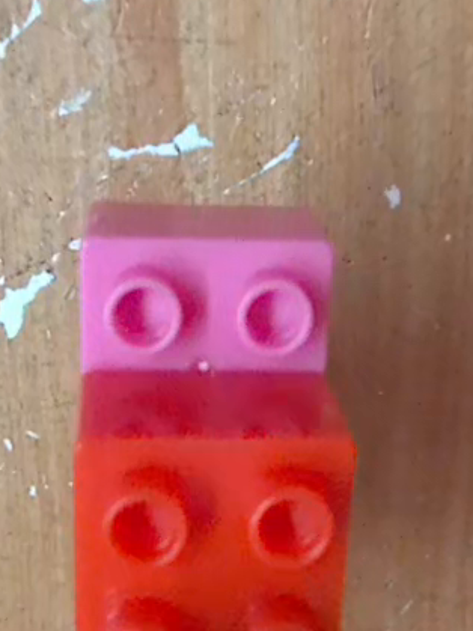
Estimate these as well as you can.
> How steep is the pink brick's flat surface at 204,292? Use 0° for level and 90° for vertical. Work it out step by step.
Normal (right, down, forward): x=0.08, y=0.23, z=-0.97
Up: x=0.08, y=0.31, z=-0.95
Result: 5 degrees
